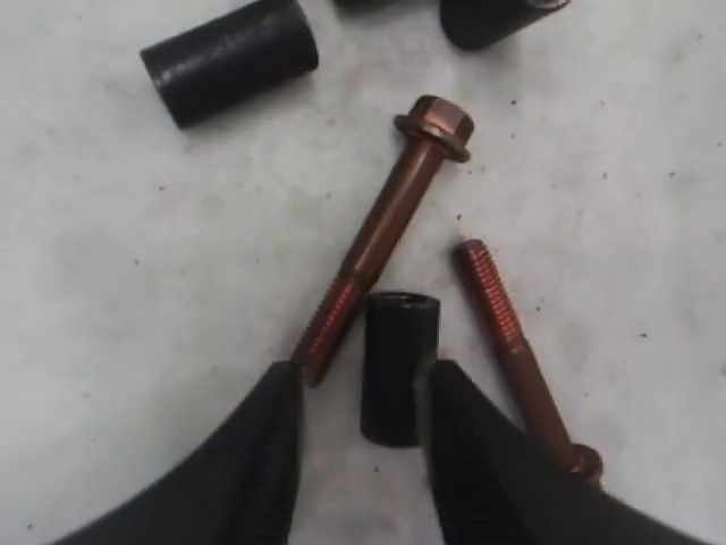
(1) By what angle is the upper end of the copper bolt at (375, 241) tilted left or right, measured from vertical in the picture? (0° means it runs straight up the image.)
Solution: right by 30°
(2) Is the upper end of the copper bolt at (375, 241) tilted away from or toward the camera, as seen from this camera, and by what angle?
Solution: 0°
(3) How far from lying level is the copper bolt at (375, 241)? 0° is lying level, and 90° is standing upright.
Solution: 3°
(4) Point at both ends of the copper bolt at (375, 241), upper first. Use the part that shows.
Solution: (453, 103) and (298, 378)
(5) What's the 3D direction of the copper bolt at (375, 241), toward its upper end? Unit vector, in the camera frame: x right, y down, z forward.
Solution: [0.49, -0.87, -0.05]
